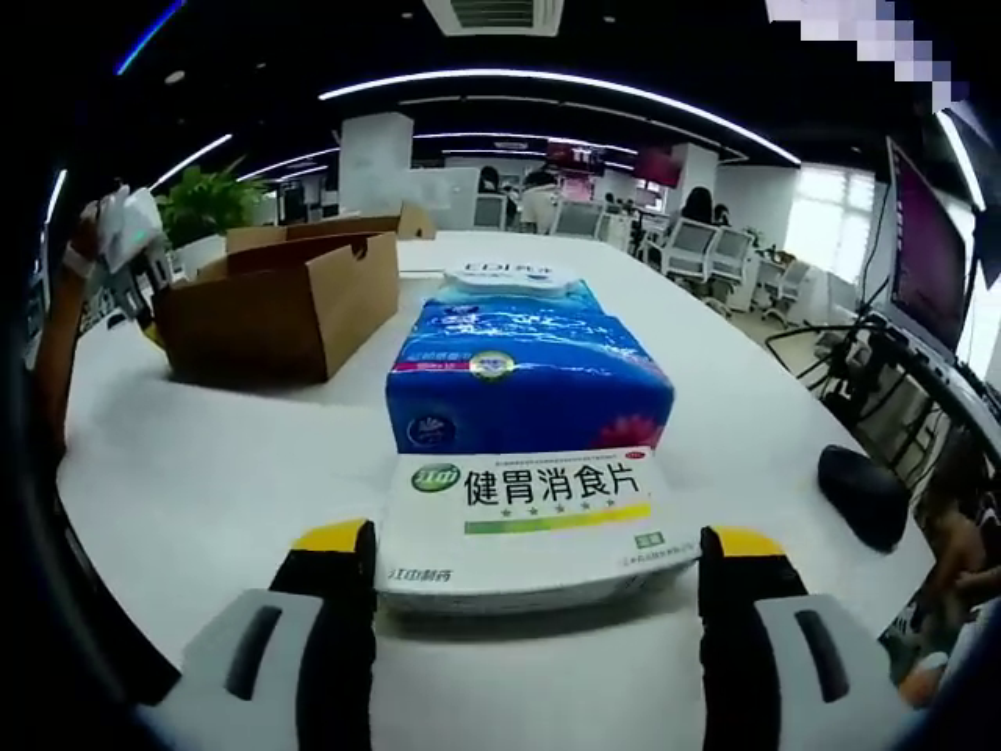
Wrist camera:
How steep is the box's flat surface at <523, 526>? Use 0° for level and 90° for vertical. 3 degrees
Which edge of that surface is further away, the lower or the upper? the upper edge
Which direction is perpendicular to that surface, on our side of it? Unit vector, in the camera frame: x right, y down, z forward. (0.00, -0.87, -0.49)
